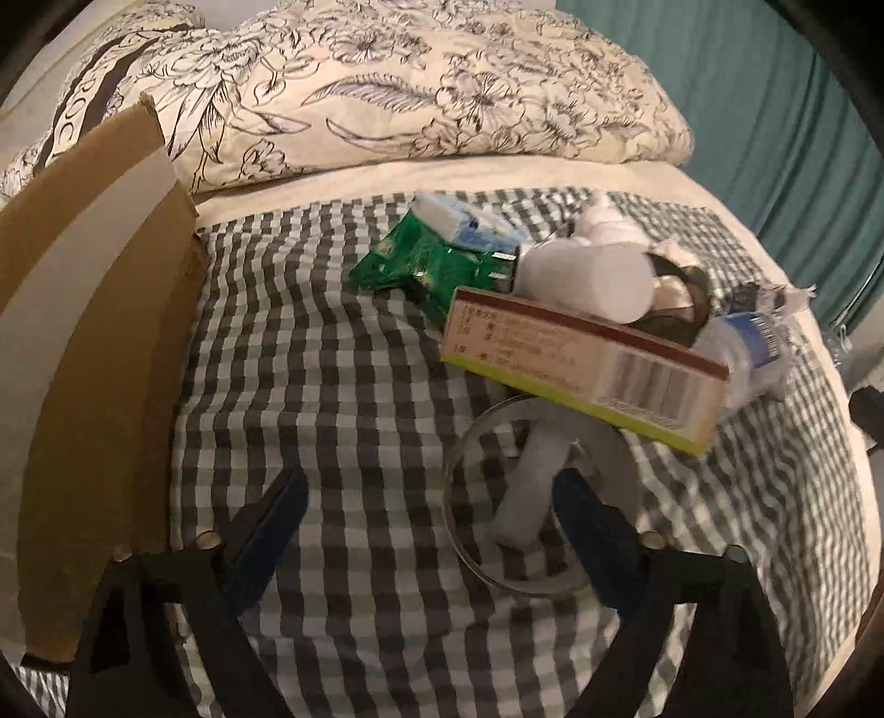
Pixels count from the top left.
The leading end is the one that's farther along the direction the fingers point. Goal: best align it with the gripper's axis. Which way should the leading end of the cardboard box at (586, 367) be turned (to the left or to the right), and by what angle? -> turn it 53 degrees right
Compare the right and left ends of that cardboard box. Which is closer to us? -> right
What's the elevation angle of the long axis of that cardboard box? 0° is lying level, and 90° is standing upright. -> 17 degrees
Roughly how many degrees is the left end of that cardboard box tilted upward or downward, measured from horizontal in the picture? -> 20 degrees up
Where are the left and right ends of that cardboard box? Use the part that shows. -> (446, 320) and (719, 420)
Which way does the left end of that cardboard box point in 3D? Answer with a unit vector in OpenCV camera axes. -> x=-0.81, y=-0.30, z=0.51
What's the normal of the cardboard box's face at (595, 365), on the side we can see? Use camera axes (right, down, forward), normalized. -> x=-0.53, y=0.00, z=-0.85
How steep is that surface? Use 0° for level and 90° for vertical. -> 49 degrees
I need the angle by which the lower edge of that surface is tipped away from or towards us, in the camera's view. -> 0 degrees
